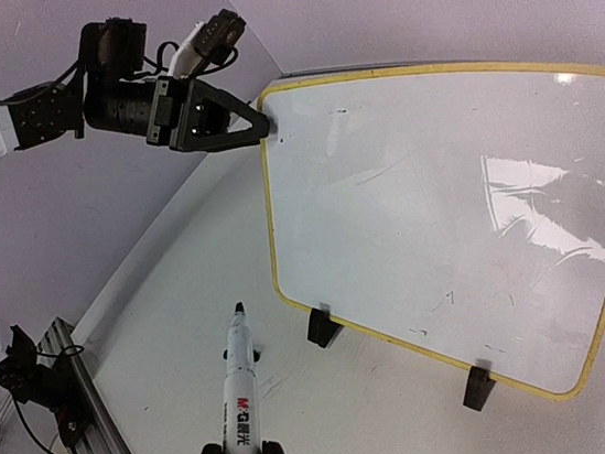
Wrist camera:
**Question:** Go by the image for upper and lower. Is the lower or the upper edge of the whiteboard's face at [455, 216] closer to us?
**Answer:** Upper.

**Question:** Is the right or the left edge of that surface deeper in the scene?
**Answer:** Left.

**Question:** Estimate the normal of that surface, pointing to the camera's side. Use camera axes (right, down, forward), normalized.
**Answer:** (-0.66, 0.24, -0.71)

